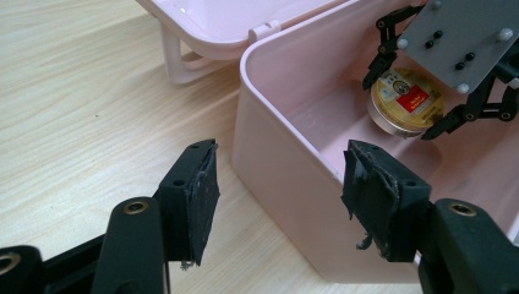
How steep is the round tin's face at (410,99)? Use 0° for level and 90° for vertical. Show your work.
Normal (right, down, forward): x=0.04, y=-0.38, z=-0.92
Up: x=0.16, y=-0.46, z=-0.87
Result: 9°
